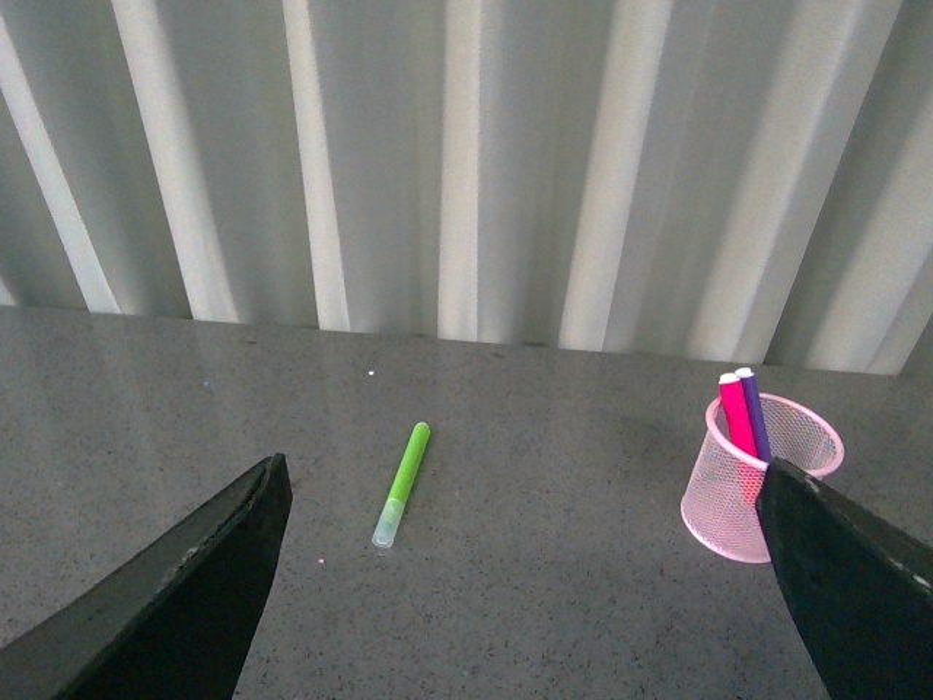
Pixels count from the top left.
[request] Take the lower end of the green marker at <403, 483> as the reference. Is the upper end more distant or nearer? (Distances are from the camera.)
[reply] more distant
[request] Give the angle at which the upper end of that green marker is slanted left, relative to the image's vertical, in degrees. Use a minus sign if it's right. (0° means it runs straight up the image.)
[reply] -20
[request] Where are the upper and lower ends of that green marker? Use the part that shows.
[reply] <424, 423> and <380, 547>
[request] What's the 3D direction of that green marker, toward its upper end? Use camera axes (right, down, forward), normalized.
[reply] (0.17, -0.54, 0.82)
